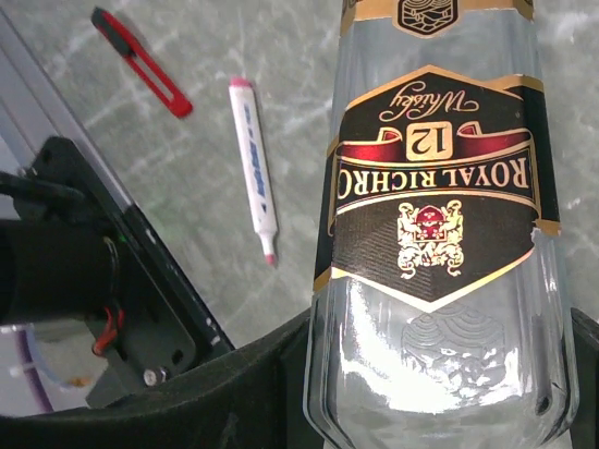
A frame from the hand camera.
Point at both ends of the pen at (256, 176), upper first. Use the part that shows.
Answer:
(238, 77) and (273, 266)
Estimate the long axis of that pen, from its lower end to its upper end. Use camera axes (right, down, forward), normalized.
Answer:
(-0.17, -0.97, 0.16)
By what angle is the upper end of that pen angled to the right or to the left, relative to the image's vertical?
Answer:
left by 10 deg
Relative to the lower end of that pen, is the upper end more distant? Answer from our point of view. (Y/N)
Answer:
Y
